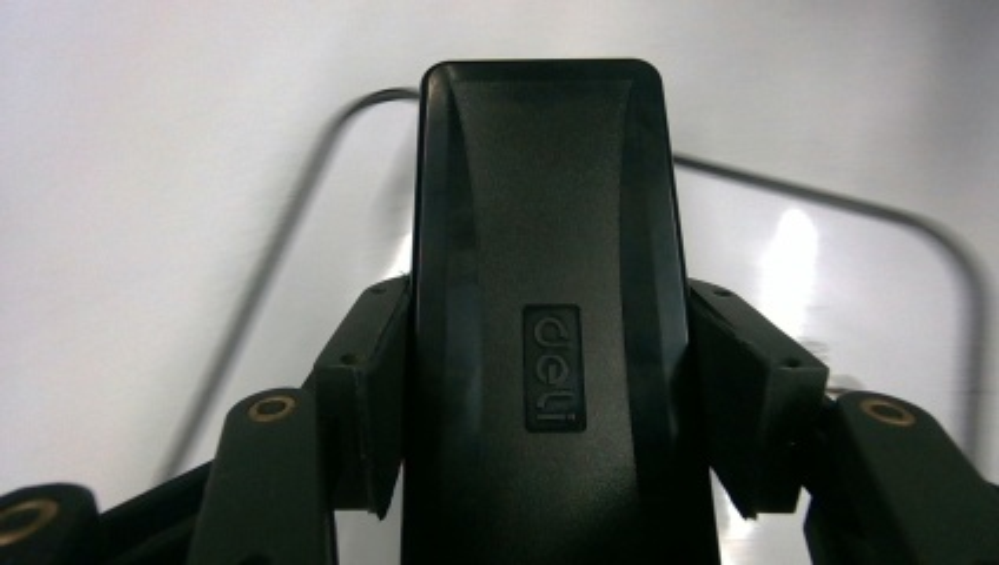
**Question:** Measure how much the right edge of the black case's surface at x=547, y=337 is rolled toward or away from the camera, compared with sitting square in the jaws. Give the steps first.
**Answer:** Normal (right, down, forward): [0.01, -0.25, -0.97]
Line between the fingertips: [1.00, 0.00, 0.00]
Result: 0 degrees.

